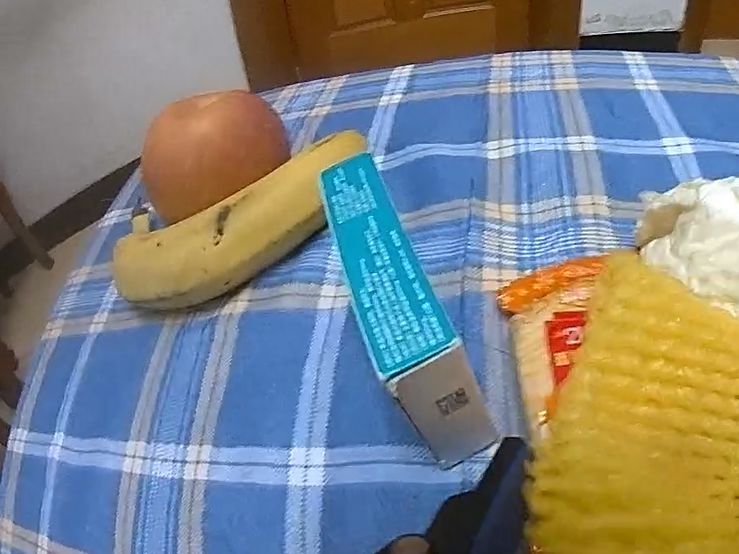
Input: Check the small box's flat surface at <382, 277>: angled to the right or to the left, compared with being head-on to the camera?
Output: To the left.
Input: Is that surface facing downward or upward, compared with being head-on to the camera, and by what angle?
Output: 45 degrees upward.
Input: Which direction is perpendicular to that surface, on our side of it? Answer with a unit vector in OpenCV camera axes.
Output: [-0.31, -0.67, -0.67]
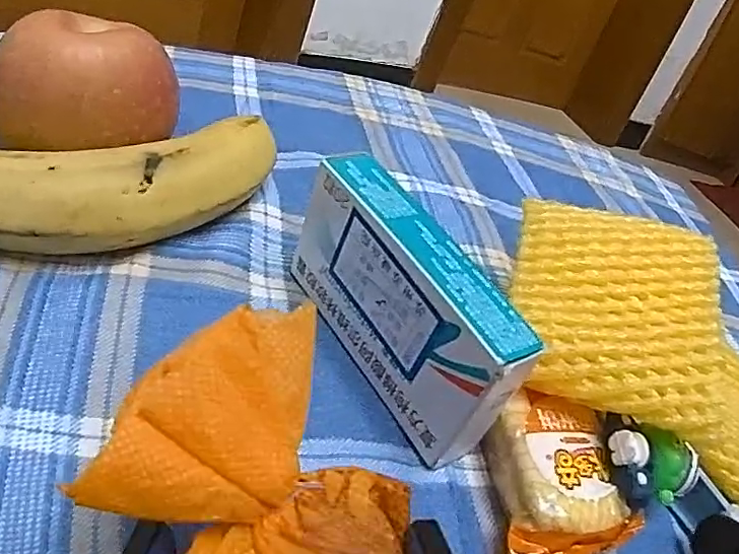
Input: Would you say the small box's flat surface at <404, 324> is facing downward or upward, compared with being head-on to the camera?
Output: Downward.
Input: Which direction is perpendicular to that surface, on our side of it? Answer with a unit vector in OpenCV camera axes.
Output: [-0.79, 0.16, -0.59]
